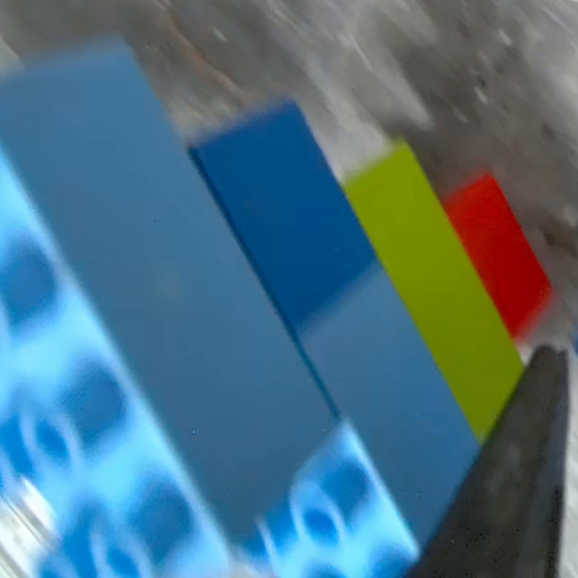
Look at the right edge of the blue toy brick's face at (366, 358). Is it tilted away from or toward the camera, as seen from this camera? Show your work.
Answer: Normal (right, down, forward): [0.47, -0.29, -0.83]
Result: Away from the camera
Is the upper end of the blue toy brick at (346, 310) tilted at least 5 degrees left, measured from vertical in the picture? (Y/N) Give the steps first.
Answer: Ends: upper (242, 120); lower (456, 511)
Result: Y
